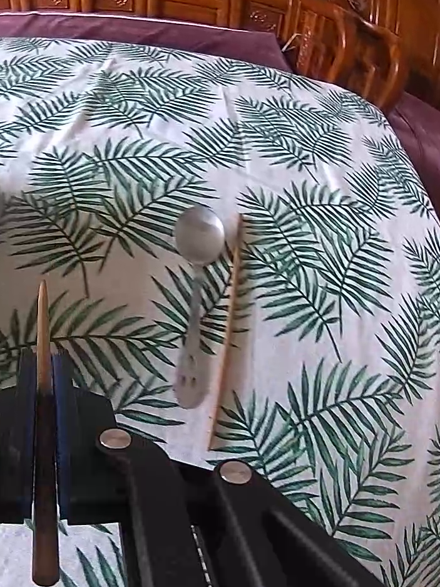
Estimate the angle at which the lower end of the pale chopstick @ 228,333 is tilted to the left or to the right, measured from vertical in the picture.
9 degrees left.
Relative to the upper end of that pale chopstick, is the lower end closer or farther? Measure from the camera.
Closer.
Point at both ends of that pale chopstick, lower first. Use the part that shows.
204,448 and 239,216
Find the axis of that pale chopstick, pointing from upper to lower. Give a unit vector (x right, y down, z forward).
(-0.11, 0.80, -0.59)
